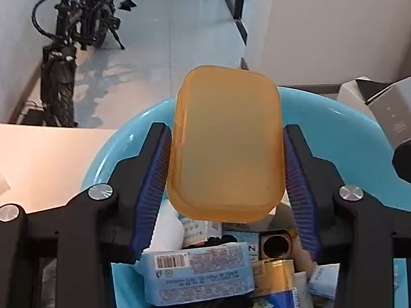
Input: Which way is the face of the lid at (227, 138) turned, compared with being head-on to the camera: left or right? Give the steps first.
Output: Normal (right, down, forward): (0.17, -0.27, -0.95)
Result: right
